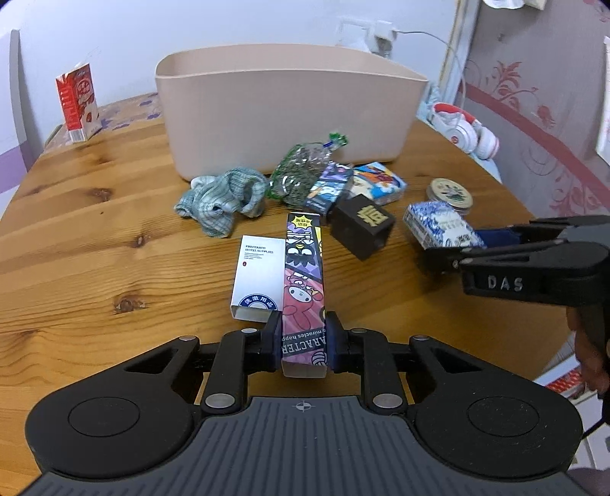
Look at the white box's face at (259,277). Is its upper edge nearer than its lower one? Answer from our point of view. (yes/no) No
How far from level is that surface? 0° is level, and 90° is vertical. 8 degrees
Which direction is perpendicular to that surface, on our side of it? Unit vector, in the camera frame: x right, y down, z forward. (-0.03, -0.71, -0.70)
